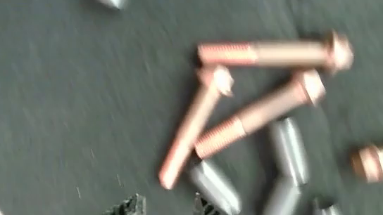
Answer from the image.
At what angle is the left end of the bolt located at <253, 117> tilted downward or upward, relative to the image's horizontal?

downward by 31°

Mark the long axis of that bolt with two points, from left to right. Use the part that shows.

<196, 152> and <320, 76>

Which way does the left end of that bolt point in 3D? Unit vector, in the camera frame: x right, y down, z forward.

[-0.84, 0.54, 0.06]

